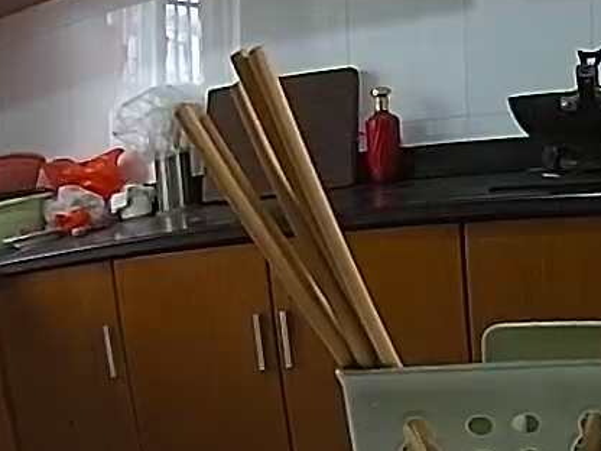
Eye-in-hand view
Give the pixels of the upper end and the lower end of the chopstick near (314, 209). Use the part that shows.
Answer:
(246, 47) and (389, 370)
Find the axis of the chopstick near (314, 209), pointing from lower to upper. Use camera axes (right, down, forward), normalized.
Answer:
(-0.43, -0.89, -0.13)
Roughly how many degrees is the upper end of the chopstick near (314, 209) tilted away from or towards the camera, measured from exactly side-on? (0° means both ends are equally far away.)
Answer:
towards by 7°
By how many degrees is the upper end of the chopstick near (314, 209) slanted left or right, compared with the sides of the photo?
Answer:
left by 24°
